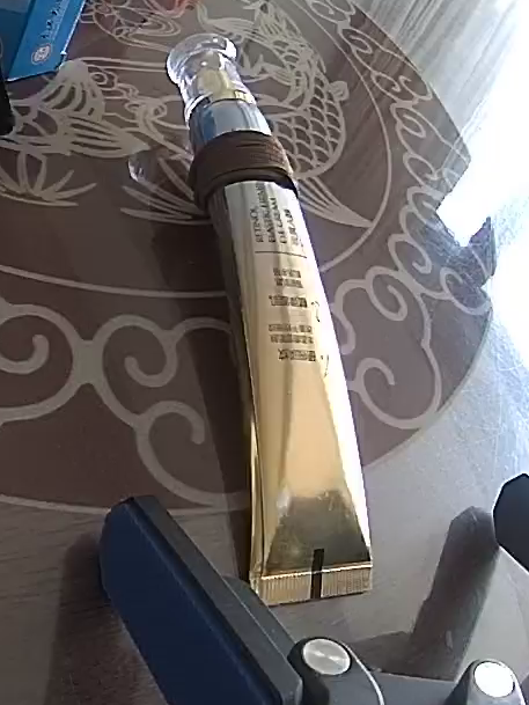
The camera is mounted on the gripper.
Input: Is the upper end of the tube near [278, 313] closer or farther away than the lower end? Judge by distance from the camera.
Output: farther away
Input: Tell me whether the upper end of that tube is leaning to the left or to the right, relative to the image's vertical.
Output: left
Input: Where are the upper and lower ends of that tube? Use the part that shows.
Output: [193, 36] and [313, 600]
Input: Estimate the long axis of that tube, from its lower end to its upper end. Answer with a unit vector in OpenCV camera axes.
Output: [-0.19, -0.93, 0.32]
